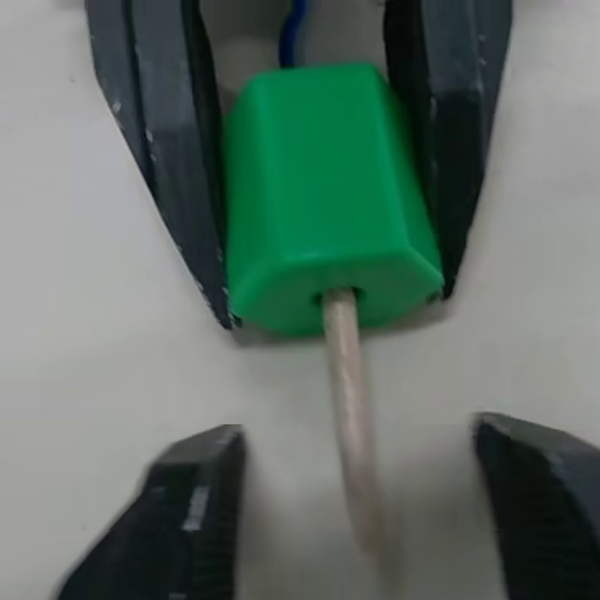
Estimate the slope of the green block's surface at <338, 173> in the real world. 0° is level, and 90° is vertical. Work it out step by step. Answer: Normal (right, down, forward): x=0.02, y=-0.38, z=-0.92
Up: x=-0.03, y=-0.39, z=-0.92
Result: 3°.
